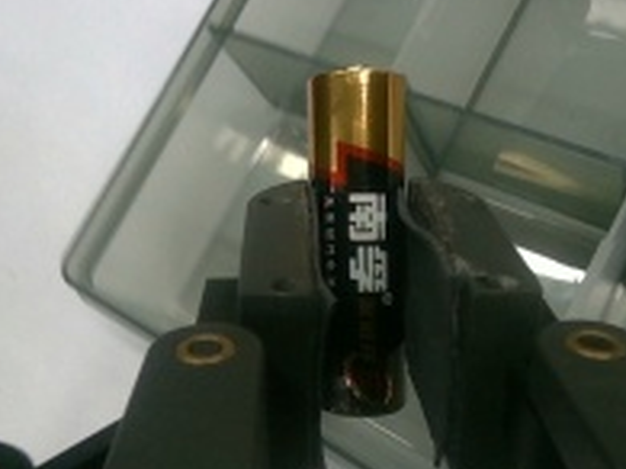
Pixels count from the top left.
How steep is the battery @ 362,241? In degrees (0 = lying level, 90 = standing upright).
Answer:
31 degrees
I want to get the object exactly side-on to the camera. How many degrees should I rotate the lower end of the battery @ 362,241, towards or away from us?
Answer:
turn it 13 degrees towards us
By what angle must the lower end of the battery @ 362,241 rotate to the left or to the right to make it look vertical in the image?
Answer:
turn it 3 degrees left
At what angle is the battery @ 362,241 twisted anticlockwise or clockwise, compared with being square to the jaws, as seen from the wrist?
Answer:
4 degrees anticlockwise
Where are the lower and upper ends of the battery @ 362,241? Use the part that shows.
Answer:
371,413 and 353,68
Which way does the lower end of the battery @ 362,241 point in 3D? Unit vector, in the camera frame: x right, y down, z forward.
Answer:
x=0.07, y=0.98, z=0.20
